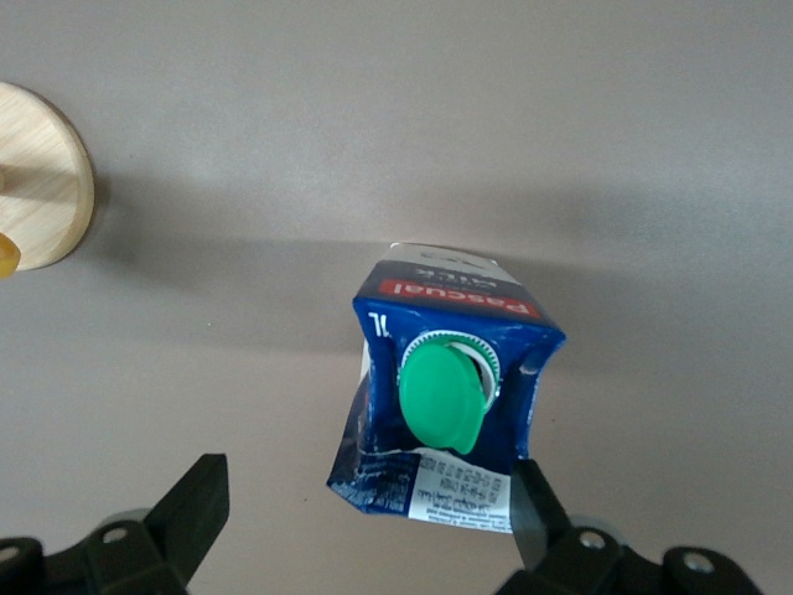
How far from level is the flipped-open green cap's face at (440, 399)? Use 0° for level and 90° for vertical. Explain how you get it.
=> Normal (right, down, forward): (-0.57, -0.03, -0.82)
Up: (-0.06, 0.21, -0.98)
Result: 34°.
